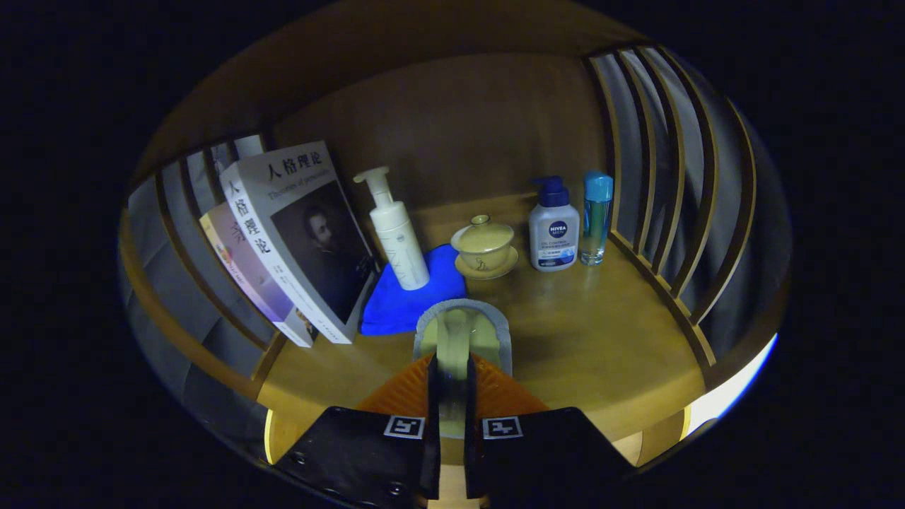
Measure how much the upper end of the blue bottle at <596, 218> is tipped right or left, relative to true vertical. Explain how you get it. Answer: Ends: upper <599, 171>; lower <589, 265>
Axis, lower to upper (right, down, forward): (-0.24, -0.78, -0.58)
Up: (-0.22, -0.80, -0.55)
Result: 0 deg
